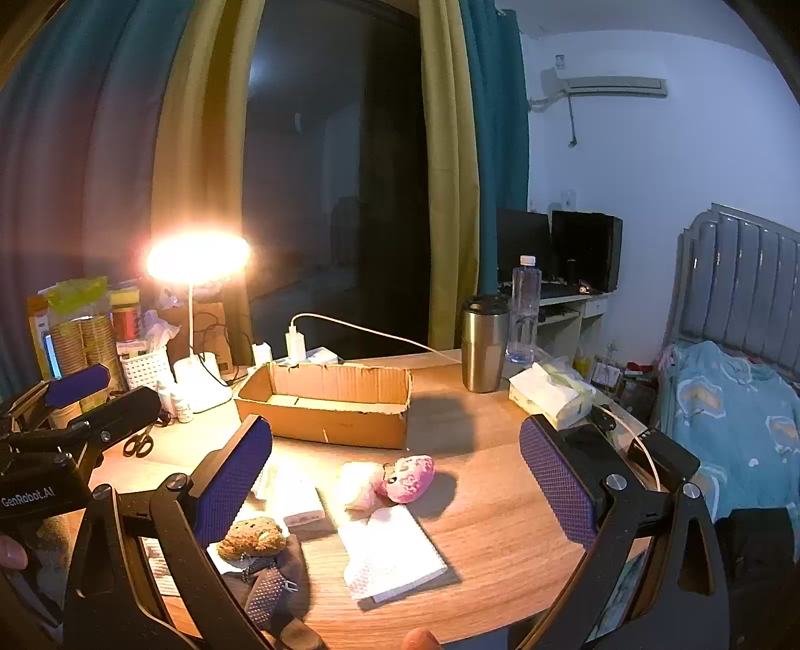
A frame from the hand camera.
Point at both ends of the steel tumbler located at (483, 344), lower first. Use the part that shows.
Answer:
(481, 392) and (484, 295)
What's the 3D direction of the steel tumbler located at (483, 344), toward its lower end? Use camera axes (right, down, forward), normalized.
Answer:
x=0.08, y=0.94, z=0.34
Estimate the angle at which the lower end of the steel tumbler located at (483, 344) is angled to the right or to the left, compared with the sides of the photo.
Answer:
Left by 2 degrees
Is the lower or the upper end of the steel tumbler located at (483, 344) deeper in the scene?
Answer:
Lower
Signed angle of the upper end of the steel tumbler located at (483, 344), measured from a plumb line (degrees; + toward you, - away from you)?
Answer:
2
